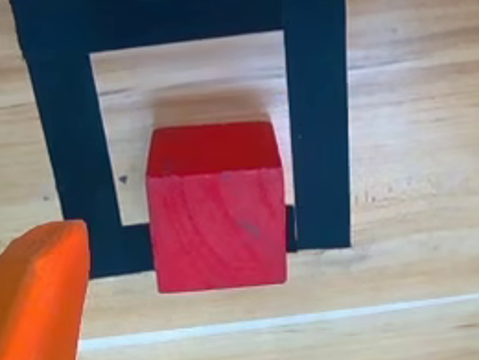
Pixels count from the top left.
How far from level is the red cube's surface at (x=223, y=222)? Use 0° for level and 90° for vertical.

1 deg

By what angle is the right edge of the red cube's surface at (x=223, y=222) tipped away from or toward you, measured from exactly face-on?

3 deg away

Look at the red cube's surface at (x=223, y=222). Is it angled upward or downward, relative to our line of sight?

down

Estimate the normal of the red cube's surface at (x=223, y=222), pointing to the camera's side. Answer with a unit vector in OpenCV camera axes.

[0.07, 0.41, -0.91]

